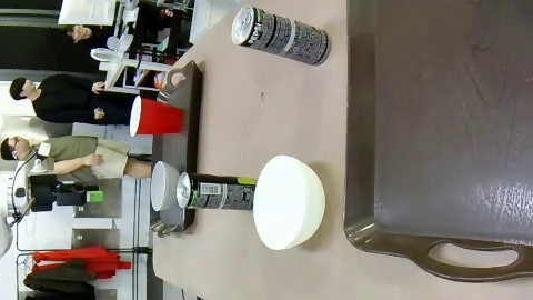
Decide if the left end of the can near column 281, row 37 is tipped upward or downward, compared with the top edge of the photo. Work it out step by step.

Ends: left column 232, row 24; right column 328, row 52
Result: up

